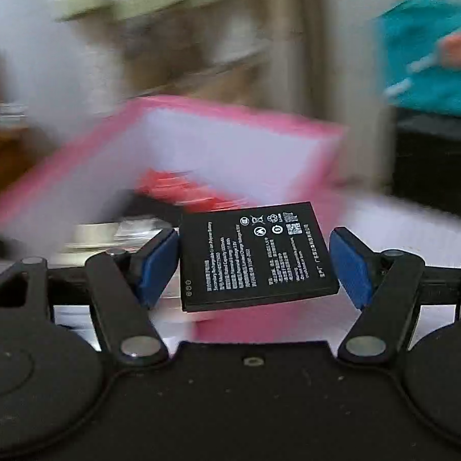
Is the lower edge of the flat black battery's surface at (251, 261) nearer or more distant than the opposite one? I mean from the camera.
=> Nearer
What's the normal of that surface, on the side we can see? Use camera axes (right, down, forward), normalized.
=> [-0.06, -0.61, -0.79]
